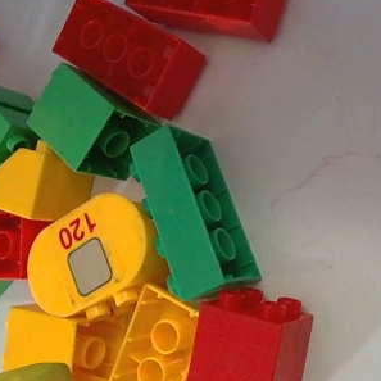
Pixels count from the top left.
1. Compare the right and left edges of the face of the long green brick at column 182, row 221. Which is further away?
Left
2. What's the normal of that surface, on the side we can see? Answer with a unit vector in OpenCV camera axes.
x=-0.54, y=-0.12, z=-0.84
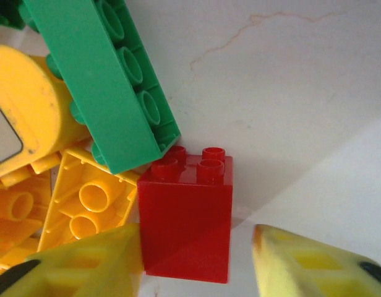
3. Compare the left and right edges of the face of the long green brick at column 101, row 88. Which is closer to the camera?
Right
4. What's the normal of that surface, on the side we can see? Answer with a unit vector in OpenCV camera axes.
x=-0.14, y=0.26, z=-0.95
